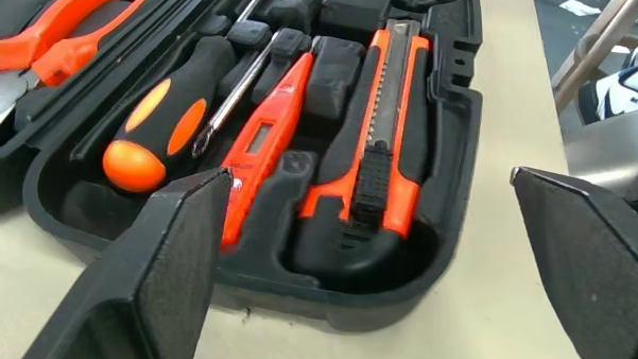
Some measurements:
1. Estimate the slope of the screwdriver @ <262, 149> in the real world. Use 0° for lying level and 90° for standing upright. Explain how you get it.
Ends: upper <307, 51>; lower <216, 248>
Axis, lower to upper (right, down, forward): x=0.22, y=-0.74, z=0.64
Up: x=0.02, y=-0.61, z=-0.79
Result: 3°.
